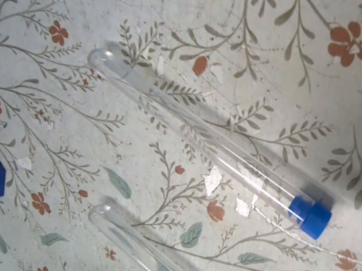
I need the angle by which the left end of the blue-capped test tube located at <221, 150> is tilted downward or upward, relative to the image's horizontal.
37 degrees upward
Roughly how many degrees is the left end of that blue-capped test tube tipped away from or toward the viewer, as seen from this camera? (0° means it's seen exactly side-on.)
25 degrees away from the viewer
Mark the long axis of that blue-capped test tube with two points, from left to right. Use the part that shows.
<92, 51> and <324, 229>
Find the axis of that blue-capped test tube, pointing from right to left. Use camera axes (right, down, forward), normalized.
[-0.70, -0.55, 0.46]
